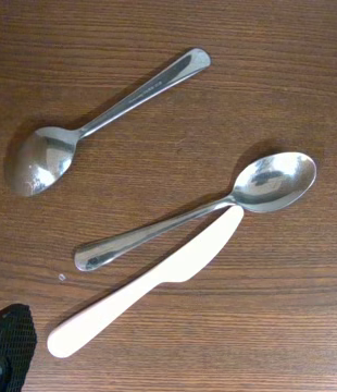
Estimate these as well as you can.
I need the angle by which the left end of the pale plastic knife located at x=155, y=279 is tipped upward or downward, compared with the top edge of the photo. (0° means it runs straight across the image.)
Down by 34°
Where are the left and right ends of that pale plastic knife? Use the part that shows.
x=48, y=349 and x=248, y=217
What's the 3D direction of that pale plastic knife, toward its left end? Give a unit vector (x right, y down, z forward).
[-0.84, 0.54, 0.01]
